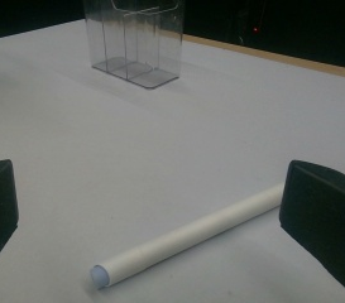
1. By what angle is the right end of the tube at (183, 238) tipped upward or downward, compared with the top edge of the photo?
up by 24°
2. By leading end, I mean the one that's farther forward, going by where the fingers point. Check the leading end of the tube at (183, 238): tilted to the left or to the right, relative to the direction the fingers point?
right
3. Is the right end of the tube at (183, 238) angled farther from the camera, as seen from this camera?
yes
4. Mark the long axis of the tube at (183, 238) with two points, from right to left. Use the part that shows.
(288, 190) and (84, 283)
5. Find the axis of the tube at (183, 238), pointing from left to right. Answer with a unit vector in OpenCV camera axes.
x=0.83, y=-0.27, z=0.49
